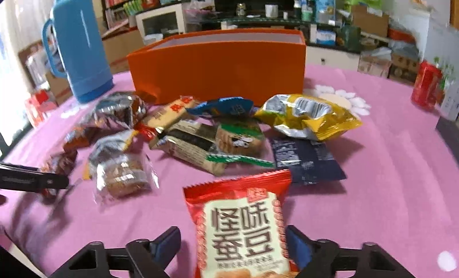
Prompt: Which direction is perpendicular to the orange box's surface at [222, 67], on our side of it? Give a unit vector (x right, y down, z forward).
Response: (-0.24, 0.58, -0.78)

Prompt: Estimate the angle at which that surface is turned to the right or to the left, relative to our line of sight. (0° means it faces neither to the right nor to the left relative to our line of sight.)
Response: 16 degrees left

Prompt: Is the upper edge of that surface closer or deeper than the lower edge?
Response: closer

